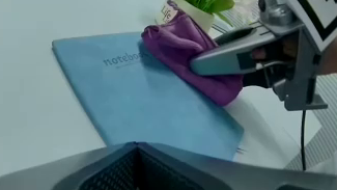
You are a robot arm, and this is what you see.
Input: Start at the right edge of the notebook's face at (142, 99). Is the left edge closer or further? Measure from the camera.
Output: closer
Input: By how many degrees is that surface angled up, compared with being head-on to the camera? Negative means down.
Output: 37
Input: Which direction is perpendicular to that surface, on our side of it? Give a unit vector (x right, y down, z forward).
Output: (0.49, -0.58, -0.66)
